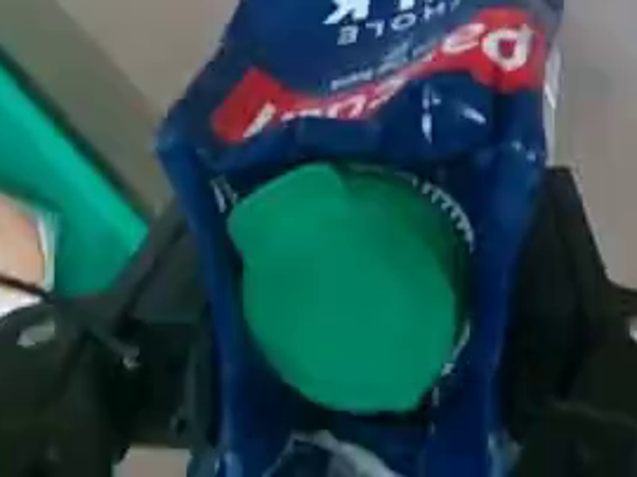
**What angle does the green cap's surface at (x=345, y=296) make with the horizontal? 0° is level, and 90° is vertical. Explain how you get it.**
Normal (right, down, forward): x=-0.23, y=0.43, z=-0.87
Up: x=-0.21, y=0.38, z=-0.90
Result: 3°.

